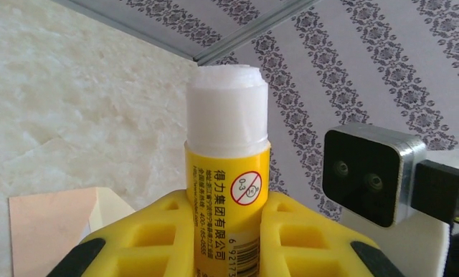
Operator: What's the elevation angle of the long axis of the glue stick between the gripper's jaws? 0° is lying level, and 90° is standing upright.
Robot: 28°
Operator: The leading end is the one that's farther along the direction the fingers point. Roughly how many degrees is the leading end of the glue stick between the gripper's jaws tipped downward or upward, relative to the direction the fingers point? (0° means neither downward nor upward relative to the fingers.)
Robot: 73° upward
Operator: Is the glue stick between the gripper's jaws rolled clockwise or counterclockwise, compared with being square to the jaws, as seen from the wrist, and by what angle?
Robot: 0°
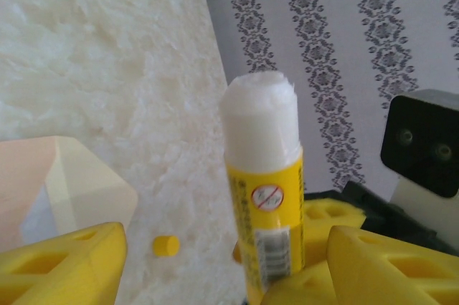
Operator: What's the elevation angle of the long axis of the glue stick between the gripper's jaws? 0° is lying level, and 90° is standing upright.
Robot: 15°
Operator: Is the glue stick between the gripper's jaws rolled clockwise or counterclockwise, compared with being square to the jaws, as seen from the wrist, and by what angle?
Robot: 8° counterclockwise
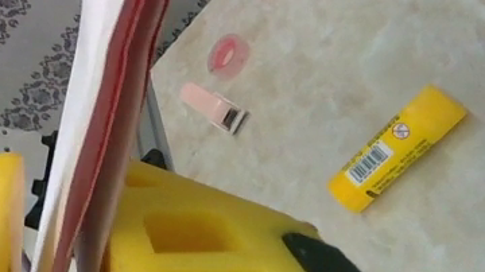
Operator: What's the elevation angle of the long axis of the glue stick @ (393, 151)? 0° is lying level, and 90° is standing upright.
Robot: 1°
